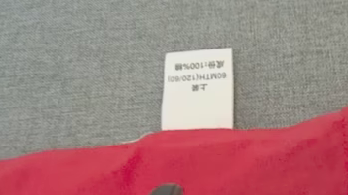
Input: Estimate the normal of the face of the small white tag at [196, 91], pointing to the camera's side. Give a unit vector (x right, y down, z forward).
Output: [-0.29, -0.54, -0.79]
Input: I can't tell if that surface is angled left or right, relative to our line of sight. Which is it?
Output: Left.
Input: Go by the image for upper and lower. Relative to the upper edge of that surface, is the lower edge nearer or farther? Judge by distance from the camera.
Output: Nearer.
